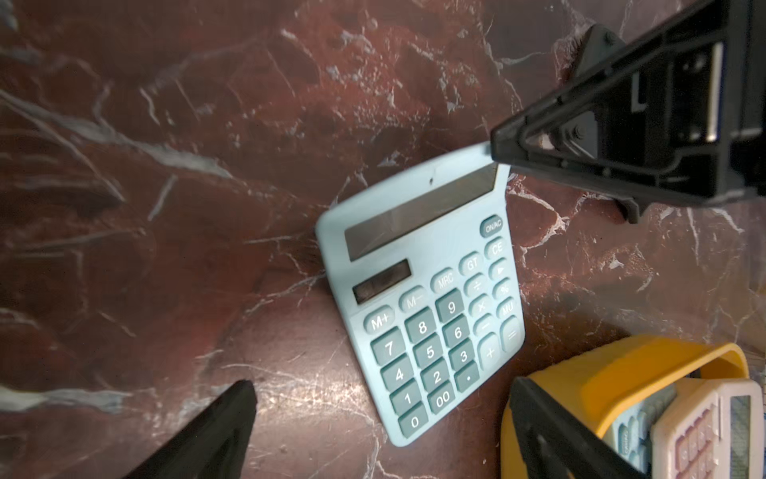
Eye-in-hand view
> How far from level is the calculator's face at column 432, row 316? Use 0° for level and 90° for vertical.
8 degrees.
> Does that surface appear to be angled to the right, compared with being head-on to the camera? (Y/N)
Y
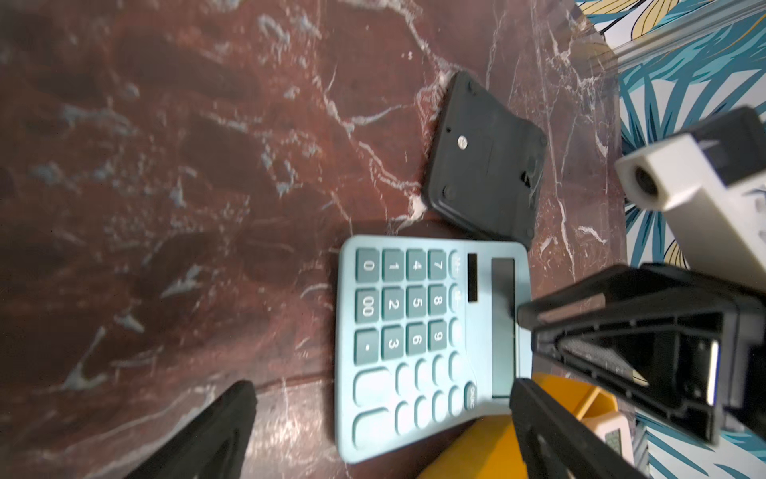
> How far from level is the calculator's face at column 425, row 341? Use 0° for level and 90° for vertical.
8 degrees.
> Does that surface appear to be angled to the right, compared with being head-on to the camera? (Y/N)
Y
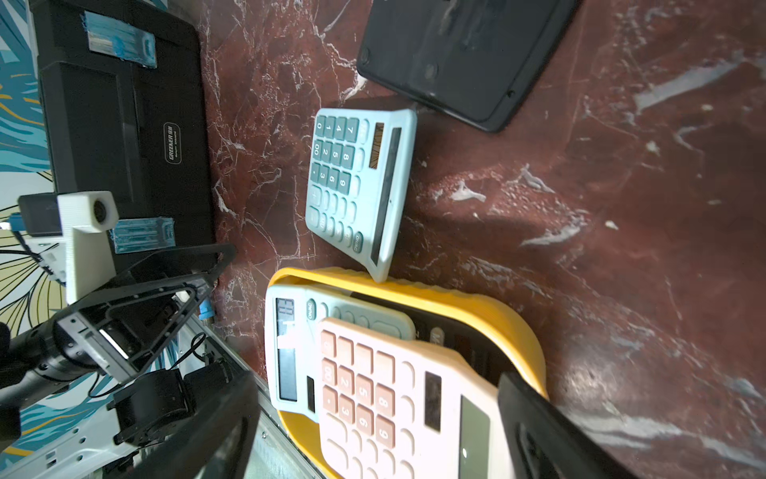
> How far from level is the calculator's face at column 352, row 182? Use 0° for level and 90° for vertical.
8 degrees.
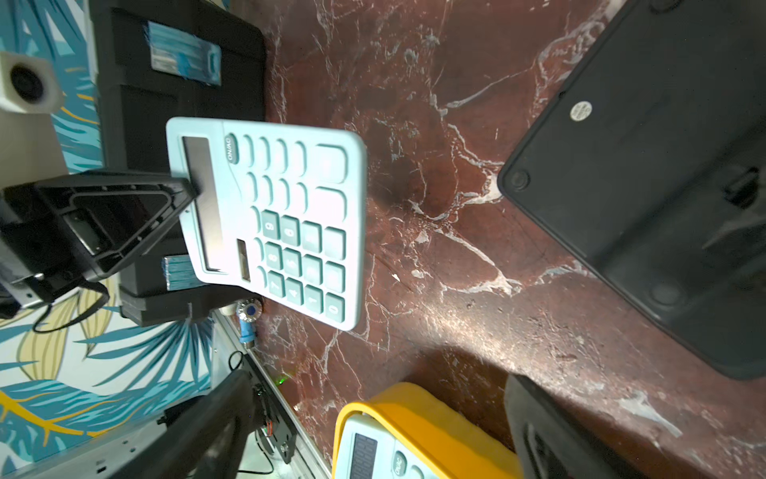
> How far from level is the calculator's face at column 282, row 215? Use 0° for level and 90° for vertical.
21 degrees.
